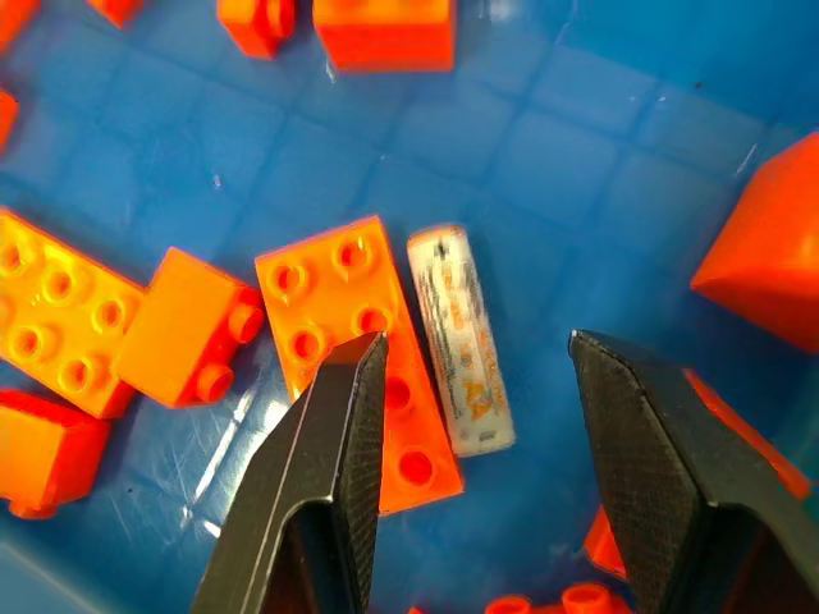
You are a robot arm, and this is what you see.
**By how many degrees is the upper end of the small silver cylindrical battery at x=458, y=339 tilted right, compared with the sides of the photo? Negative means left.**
-12

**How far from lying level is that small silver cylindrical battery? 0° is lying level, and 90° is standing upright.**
2 degrees.

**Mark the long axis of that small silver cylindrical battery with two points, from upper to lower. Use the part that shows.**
x=434, y=228 and x=483, y=454

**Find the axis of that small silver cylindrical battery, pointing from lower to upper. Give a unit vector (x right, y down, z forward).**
[-0.20, -0.97, 0.15]

